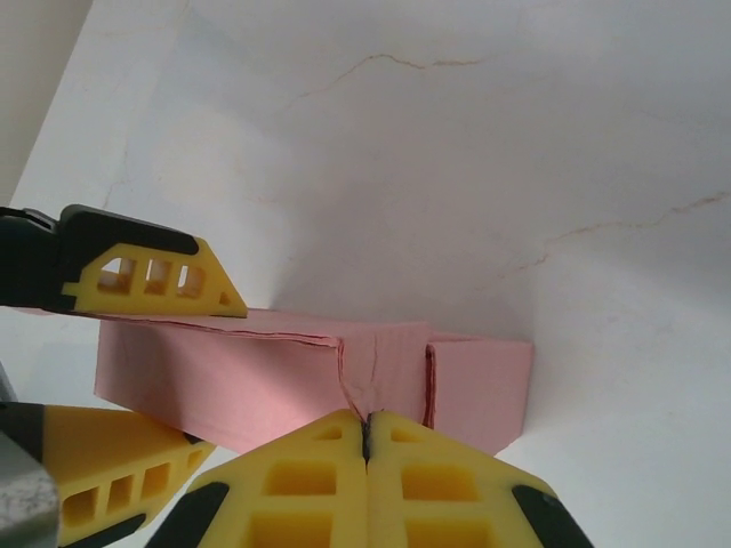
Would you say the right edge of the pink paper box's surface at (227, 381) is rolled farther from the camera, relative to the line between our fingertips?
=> no
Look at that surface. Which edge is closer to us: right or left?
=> right
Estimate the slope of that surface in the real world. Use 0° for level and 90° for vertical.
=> 13°
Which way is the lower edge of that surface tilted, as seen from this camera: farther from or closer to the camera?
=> farther
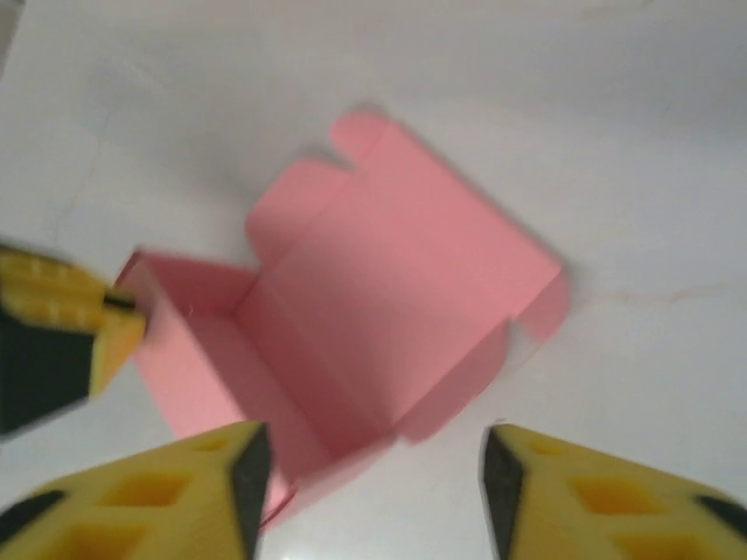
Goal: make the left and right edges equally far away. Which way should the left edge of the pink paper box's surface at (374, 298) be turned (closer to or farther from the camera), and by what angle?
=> turn it closer to the camera by 22°
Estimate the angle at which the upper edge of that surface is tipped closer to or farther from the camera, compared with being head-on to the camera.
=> farther by 7°
